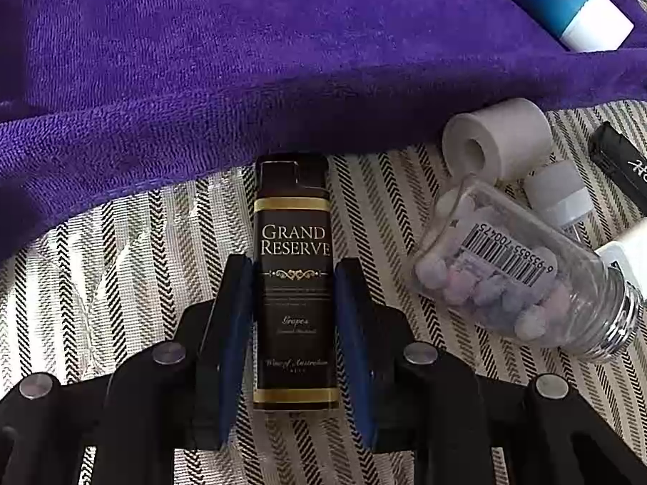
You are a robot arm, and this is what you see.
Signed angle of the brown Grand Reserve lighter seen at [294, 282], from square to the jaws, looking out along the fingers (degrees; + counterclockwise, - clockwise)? 0
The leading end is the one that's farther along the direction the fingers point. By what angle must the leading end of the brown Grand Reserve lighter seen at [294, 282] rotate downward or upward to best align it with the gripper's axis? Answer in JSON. {"turn": "down", "degrees": 49}
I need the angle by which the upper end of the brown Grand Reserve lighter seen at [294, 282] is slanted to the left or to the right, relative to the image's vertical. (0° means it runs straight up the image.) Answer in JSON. {"direction": "none", "degrees": 0}
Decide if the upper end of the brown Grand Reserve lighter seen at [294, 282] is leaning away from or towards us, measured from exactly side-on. away
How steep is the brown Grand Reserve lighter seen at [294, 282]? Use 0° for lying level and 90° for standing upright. 1°
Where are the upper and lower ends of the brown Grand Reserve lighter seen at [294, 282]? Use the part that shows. [294, 154] and [294, 410]
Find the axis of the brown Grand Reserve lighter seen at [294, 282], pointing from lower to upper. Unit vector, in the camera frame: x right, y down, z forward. (-0.02, -0.97, 0.25)
